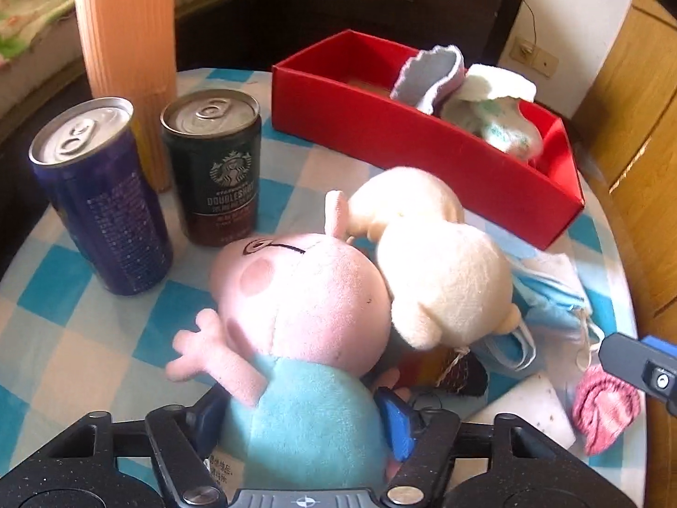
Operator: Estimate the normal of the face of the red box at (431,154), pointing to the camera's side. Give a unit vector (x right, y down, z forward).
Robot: [-0.40, 0.71, -0.58]
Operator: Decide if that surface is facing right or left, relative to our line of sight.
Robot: left
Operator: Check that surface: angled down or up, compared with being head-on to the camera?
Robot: down
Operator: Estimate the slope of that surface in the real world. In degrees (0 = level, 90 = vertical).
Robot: 88°
